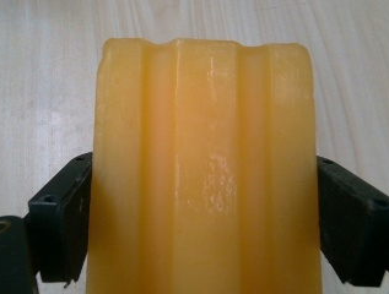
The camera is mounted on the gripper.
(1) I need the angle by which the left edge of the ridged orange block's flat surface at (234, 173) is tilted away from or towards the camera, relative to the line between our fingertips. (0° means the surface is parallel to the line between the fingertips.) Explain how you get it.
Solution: Normal (right, down, forward): x=0.14, y=-0.13, z=-0.98
Line between the fingertips: x=1.00, y=0.01, z=0.09
Result: Towards by 3°
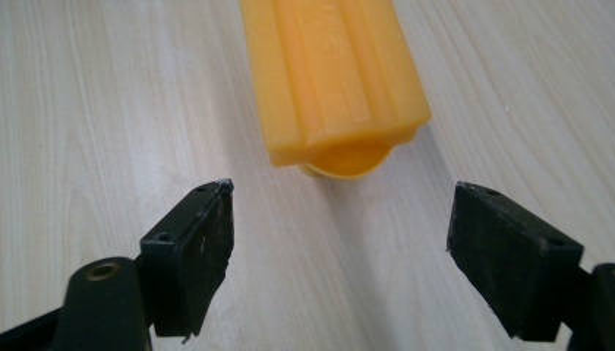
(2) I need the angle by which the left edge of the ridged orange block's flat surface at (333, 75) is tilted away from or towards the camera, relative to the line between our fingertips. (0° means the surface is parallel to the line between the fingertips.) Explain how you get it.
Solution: Normal (right, down, forward): x=0.02, y=-0.27, z=-0.96
Line between the fingertips: x=1.00, y=0.01, z=0.00
Result: Towards by 1°
